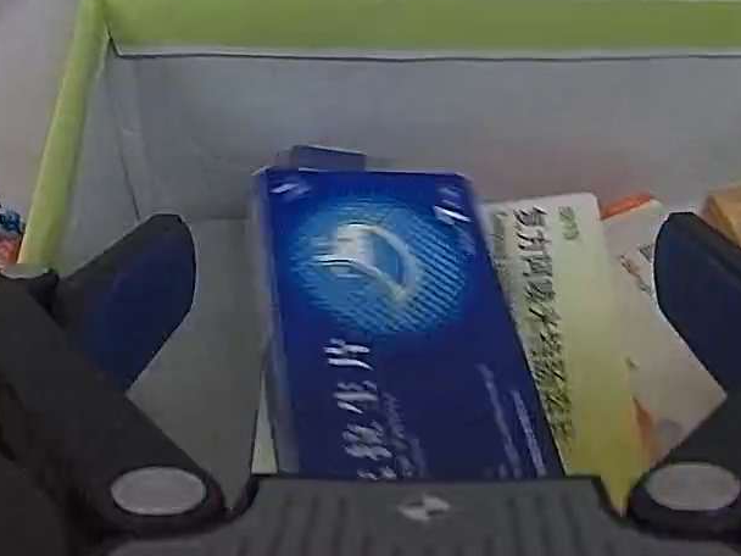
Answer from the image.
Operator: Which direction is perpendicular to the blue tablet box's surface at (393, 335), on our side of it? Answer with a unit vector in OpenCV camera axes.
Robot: [0.13, -0.63, -0.77]
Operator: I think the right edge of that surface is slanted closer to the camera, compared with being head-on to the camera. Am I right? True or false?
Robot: False
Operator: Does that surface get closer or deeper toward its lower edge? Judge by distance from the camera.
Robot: Closer
